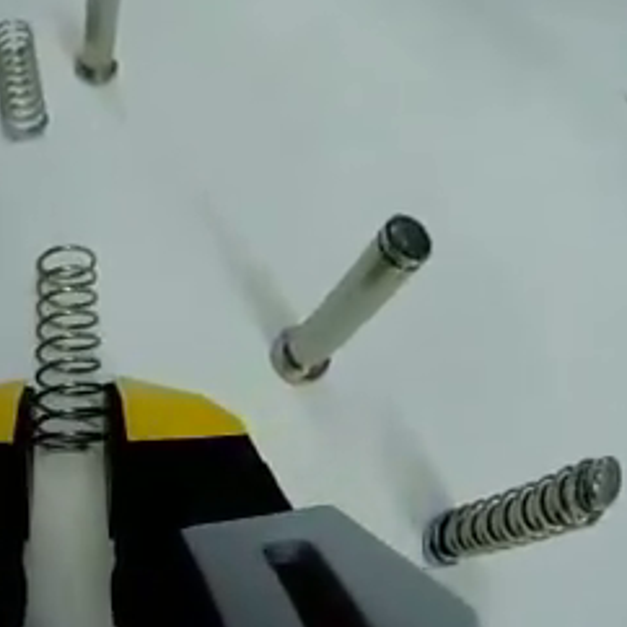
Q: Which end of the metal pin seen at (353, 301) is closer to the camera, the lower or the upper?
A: the upper end
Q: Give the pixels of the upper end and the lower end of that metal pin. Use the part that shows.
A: (418, 222) and (282, 375)
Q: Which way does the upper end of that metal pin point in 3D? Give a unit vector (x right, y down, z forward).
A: [0.39, -0.46, -0.80]
